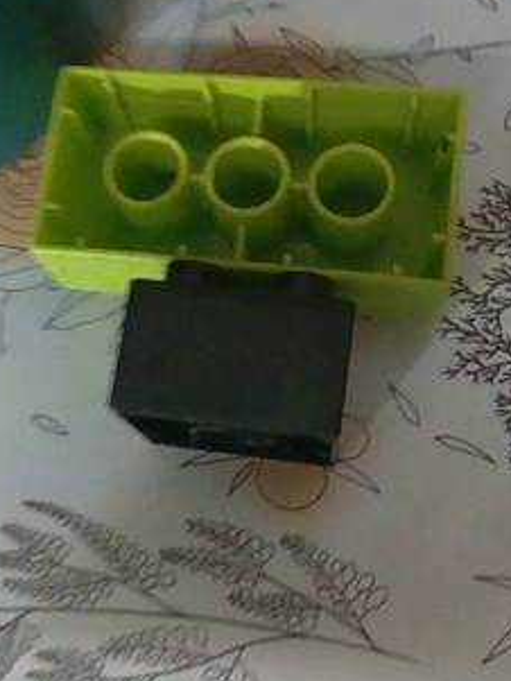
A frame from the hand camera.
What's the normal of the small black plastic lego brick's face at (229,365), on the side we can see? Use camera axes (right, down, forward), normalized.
[-0.03, -0.32, -0.95]

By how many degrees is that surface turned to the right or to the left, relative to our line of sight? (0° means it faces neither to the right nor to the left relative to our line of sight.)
Left by 3 degrees

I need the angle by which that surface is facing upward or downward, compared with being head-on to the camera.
Up by 17 degrees

